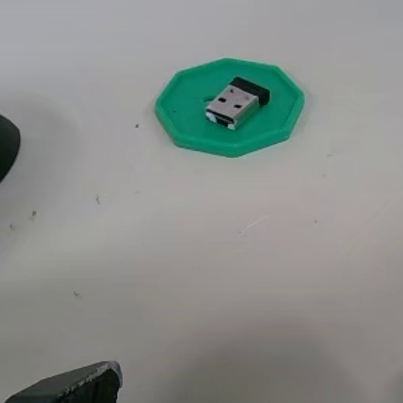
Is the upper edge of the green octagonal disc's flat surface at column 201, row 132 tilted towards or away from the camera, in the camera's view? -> Away from the camera
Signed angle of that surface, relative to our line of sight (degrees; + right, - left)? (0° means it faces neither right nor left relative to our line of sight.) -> -4
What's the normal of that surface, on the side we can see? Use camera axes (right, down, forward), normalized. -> [-0.04, -0.72, -0.69]
